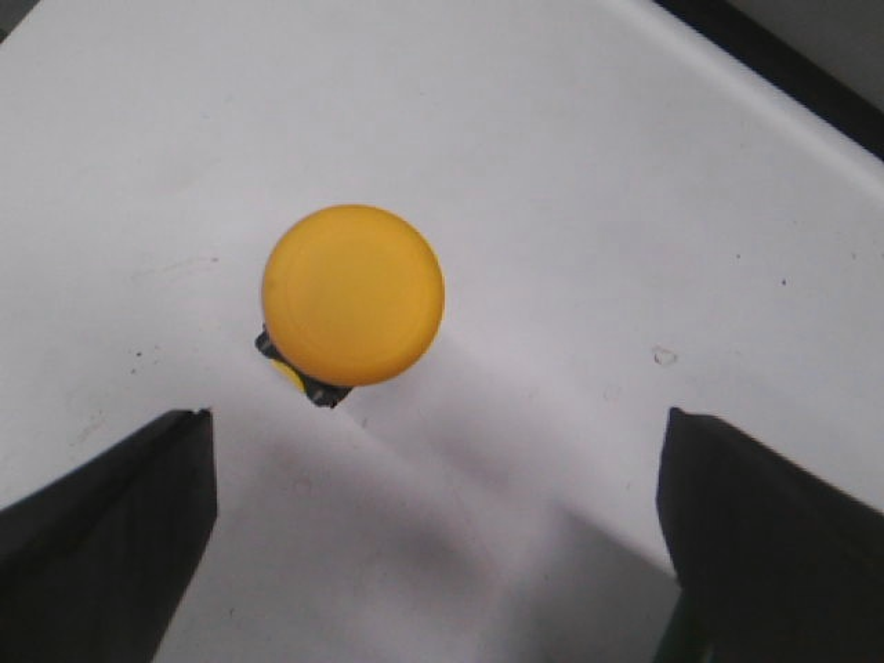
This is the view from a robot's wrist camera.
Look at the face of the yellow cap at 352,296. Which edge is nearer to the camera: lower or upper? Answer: lower
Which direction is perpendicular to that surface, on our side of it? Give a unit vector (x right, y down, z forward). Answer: (0.19, -0.13, -0.97)
